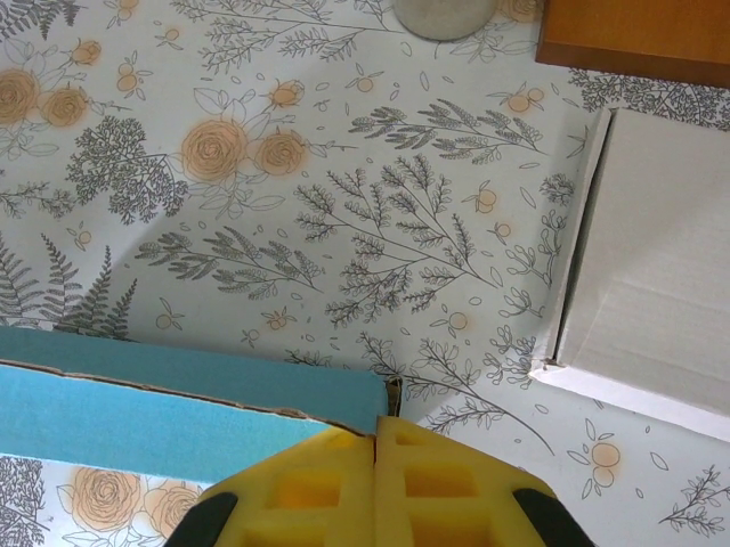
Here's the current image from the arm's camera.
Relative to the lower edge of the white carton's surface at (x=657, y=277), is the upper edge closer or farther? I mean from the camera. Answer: Farther.
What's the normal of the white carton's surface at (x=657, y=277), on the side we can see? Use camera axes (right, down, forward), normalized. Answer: [-0.10, -0.20, -0.98]
